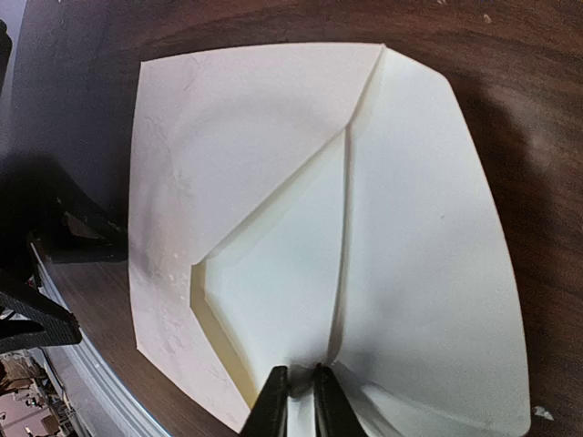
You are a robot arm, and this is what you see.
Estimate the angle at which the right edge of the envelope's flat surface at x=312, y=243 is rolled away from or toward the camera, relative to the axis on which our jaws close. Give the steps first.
Normal (right, down, forward): (-0.49, 0.15, -0.86)
Line between the fingertips: (1.00, -0.02, -0.03)
Result: Toward by 28°.
